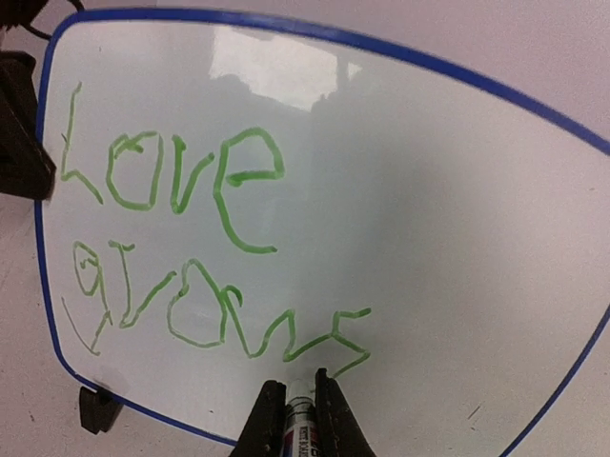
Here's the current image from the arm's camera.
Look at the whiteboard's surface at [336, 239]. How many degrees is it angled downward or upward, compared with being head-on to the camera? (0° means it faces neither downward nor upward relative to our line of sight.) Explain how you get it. Normal (right, down, forward): x=-0.05, y=0.28, z=-0.96
Result: down by 18°
